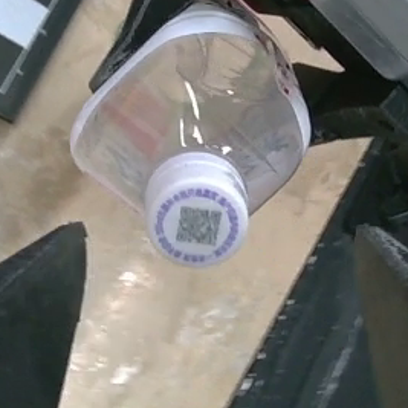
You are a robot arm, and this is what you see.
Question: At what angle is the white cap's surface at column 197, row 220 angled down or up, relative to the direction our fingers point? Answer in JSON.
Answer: {"direction": "up", "degrees": 30}

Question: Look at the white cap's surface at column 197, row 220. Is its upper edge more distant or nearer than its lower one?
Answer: Nearer

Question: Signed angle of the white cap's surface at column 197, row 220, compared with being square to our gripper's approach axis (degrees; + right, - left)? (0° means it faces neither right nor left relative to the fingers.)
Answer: 6

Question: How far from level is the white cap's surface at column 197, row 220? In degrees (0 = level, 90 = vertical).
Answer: 48°

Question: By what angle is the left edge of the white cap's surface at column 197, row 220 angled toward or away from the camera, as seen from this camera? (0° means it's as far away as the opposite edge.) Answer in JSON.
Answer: {"direction": "toward", "degrees": 1}

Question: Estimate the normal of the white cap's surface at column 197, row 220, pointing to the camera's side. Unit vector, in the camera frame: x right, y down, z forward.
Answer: x=0.03, y=0.42, z=-0.91

